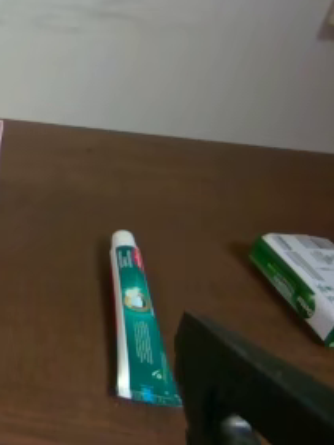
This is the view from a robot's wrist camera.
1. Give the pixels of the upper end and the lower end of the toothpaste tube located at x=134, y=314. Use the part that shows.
x=122, y=231 and x=148, y=405
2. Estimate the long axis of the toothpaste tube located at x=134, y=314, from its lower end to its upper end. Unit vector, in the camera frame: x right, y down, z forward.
[-0.14, -0.64, 0.75]
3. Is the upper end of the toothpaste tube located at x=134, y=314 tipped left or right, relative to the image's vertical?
Left
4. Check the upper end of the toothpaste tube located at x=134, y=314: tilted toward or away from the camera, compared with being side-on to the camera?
Away from the camera
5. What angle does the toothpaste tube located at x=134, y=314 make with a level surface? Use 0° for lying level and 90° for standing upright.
6°
